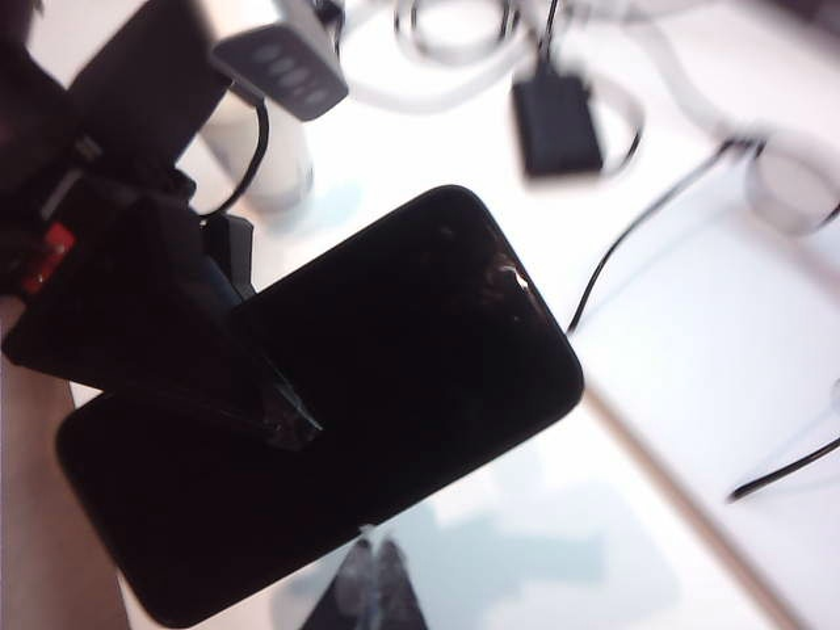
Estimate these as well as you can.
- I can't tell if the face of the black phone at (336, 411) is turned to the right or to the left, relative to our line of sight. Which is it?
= Left
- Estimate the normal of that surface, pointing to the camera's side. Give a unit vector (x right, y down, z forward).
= x=-0.15, y=0.00, z=-0.99
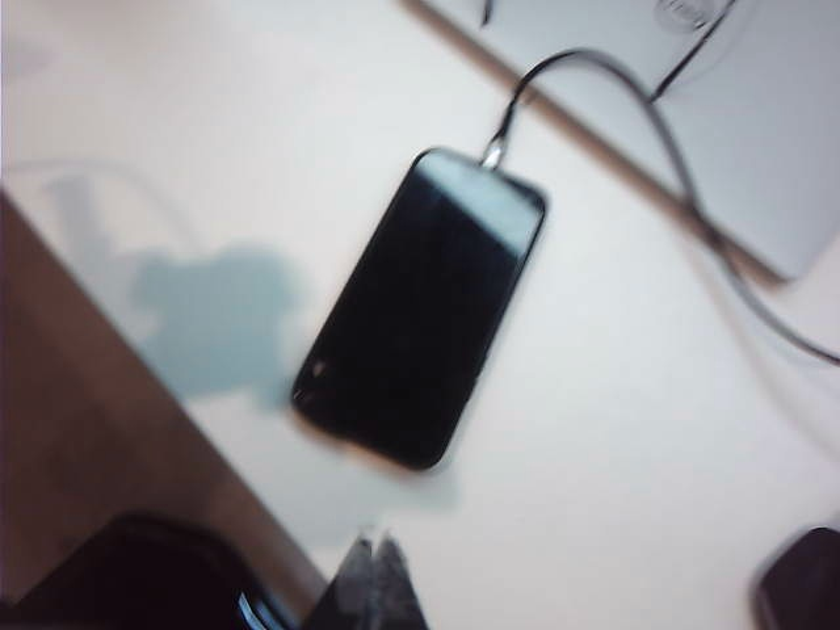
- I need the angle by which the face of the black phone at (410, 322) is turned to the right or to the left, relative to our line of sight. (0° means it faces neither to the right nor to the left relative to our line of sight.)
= Left by 1°
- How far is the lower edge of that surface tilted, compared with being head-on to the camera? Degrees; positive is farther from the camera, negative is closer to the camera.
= -18
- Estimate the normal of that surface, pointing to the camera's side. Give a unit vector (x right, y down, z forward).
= x=0.00, y=-0.32, z=-0.95
